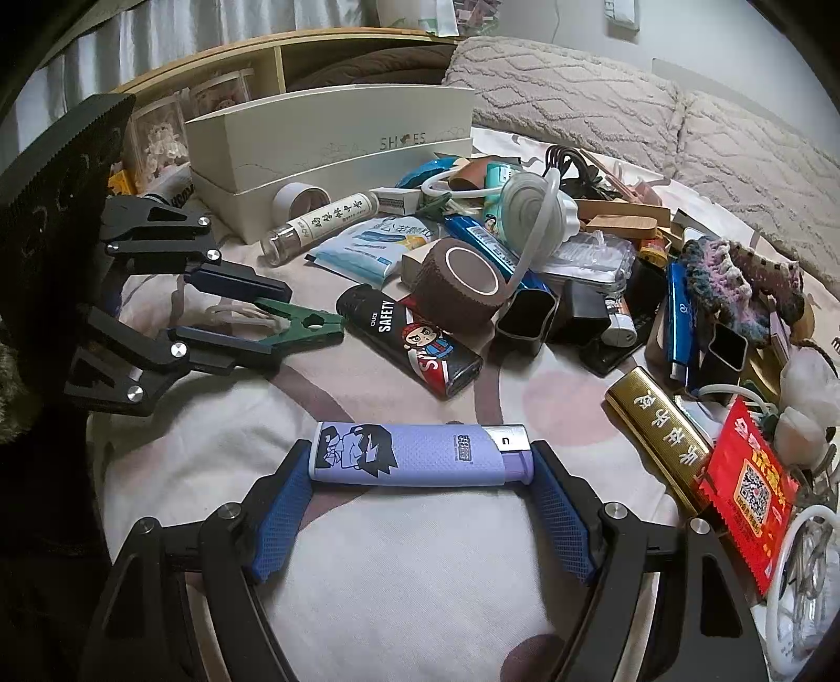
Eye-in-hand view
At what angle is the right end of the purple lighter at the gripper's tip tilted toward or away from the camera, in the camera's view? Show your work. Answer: Ends: right (533, 455); left (309, 449)
Axis, left to right (right, down, forward): x=1.00, y=0.02, z=-0.01
Result: 0 degrees
